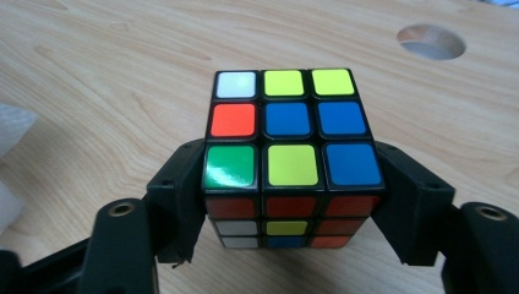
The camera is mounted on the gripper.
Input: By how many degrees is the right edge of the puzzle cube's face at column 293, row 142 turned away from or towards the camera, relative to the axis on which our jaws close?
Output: Towards by 2°
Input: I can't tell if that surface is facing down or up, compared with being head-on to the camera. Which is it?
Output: Up
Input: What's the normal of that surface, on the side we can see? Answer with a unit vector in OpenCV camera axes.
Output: (-0.02, -0.58, -0.82)
